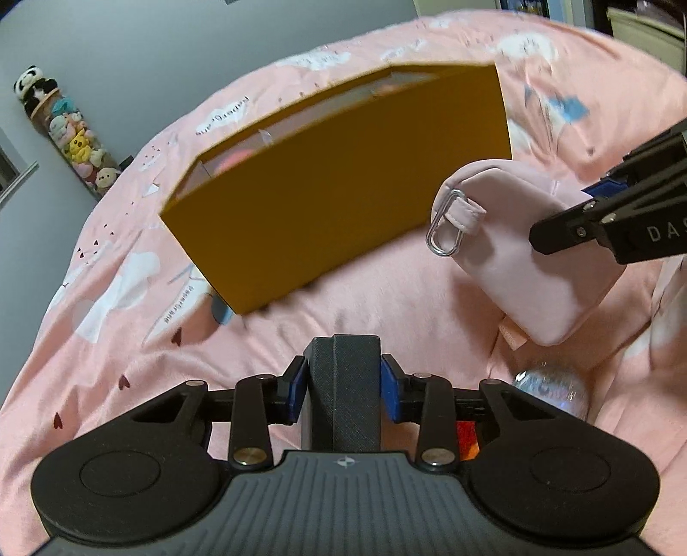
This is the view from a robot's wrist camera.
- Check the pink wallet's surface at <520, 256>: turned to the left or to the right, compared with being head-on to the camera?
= to the left
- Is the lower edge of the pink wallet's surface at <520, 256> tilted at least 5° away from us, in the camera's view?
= yes
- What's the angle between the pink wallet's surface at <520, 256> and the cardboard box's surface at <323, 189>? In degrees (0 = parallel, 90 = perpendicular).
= 58°
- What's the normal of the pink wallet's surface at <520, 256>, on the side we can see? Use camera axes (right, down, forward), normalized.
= x=-0.67, y=0.43, z=-0.60
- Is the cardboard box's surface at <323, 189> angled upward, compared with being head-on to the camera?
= no
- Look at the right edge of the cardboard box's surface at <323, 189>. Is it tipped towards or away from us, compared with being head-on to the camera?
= away from us
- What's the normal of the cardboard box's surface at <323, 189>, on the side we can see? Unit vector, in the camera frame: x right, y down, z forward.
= x=0.27, y=0.55, z=-0.79
